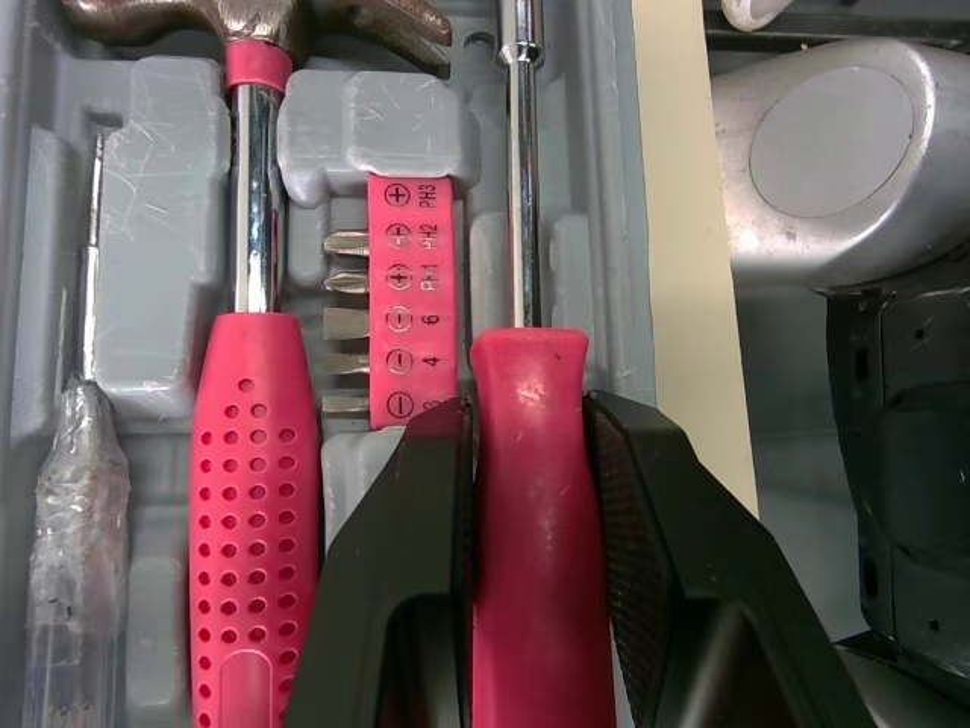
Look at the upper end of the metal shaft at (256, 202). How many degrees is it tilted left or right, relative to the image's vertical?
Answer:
1 deg left
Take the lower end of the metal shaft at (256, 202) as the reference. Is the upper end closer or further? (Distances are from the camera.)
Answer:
Further
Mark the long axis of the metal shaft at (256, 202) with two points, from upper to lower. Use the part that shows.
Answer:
(255, 84) and (258, 312)
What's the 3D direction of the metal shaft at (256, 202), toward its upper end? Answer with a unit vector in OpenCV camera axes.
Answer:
x=-0.06, y=-0.99, z=0.11
